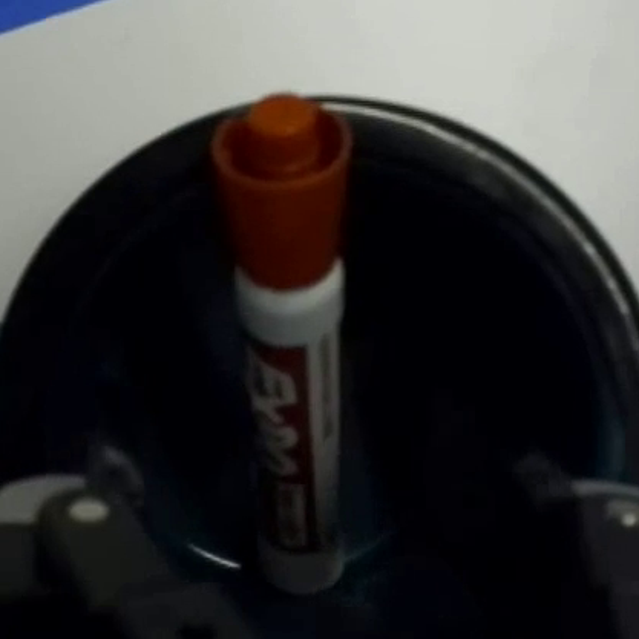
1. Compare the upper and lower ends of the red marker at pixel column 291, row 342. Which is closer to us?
Upper.
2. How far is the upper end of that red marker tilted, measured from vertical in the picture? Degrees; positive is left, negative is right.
3
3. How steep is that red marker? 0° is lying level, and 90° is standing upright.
46 deg.
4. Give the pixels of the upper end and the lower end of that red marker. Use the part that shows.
column 279, row 95 and column 304, row 592
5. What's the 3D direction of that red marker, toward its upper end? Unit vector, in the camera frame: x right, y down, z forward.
x=-0.02, y=-0.68, z=-0.73
